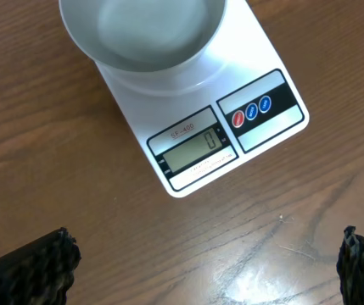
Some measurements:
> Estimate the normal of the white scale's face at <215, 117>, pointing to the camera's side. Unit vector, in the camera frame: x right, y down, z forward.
x=-0.02, y=0.00, z=-1.00
